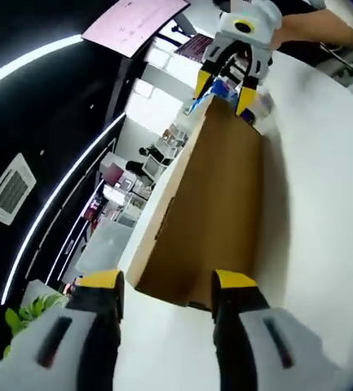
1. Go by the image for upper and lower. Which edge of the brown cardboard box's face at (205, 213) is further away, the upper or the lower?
the upper edge
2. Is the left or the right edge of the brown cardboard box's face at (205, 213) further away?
the right edge
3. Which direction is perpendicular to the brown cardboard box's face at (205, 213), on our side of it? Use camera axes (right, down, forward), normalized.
x=0.48, y=-0.32, z=-0.82
